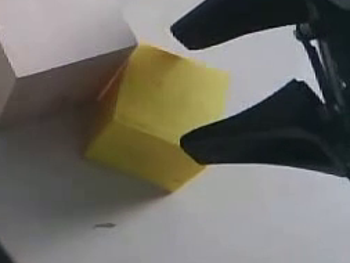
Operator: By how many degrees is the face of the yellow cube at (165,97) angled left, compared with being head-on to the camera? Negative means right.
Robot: -24
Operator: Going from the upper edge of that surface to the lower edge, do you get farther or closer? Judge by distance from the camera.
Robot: Closer.
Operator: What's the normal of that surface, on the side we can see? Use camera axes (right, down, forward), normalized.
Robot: [0.39, -0.39, -0.84]
